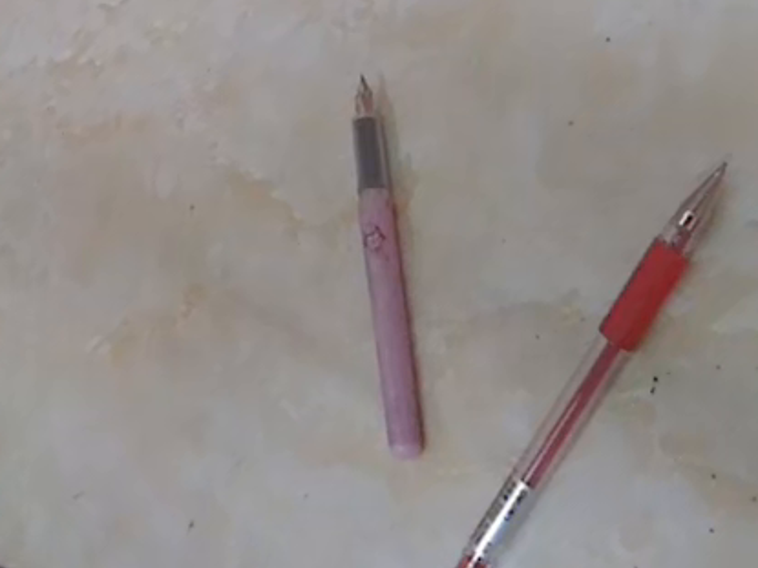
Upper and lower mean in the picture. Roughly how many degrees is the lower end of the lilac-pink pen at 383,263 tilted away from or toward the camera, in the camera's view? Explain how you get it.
Ends: lower 408,456; upper 360,79
Axis, upper to lower (right, down, forward): (0.11, 0.96, -0.26)
Result: 16° toward

